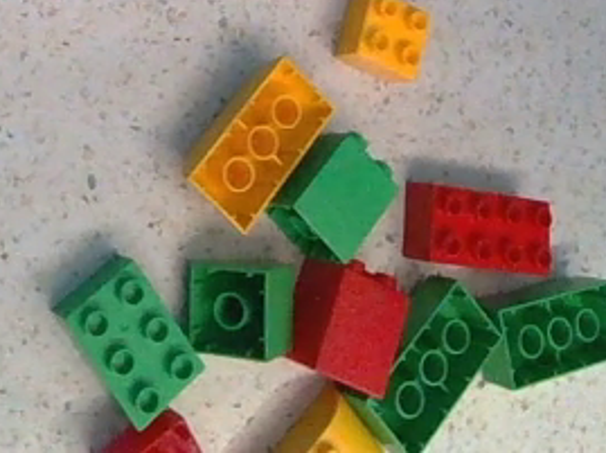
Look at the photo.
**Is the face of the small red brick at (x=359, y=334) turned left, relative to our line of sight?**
no

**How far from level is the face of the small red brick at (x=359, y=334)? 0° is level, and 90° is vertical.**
2 degrees

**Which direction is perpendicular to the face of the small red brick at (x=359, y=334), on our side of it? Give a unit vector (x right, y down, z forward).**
(0.46, 0.06, -0.88)

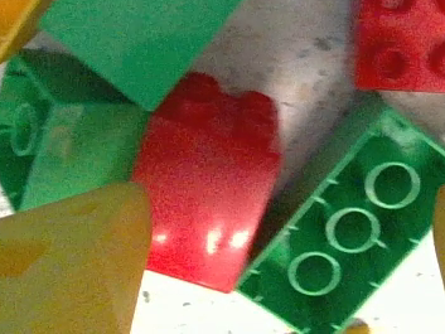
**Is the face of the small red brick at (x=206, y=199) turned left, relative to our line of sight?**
yes

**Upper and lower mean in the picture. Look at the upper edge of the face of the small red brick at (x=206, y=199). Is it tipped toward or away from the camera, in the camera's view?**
toward the camera

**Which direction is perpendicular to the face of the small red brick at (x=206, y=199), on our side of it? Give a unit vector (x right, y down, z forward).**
(-0.11, 0.38, -0.92)

